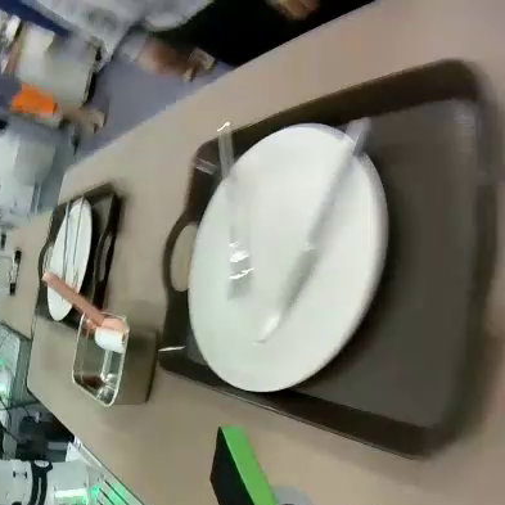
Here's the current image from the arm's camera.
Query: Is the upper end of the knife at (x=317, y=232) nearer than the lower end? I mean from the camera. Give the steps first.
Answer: Ends: upper (x=364, y=116); lower (x=263, y=344)
Axis, lower to upper (right, down, forward): (0.38, -0.88, -0.29)
Result: yes
